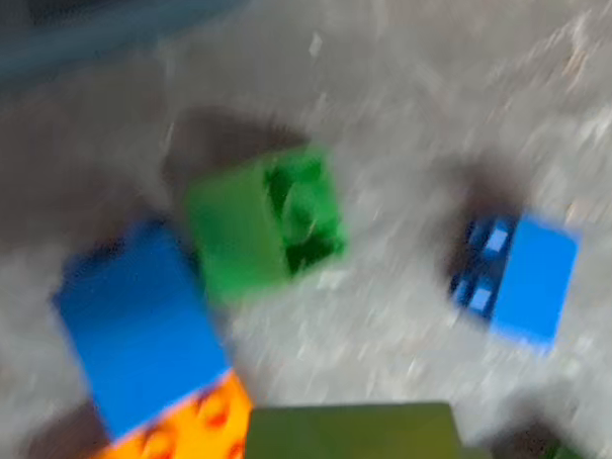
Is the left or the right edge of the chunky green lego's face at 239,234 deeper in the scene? Left.
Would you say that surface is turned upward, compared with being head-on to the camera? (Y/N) N
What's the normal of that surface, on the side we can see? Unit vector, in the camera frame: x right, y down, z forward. x=-0.59, y=0.22, z=-0.78
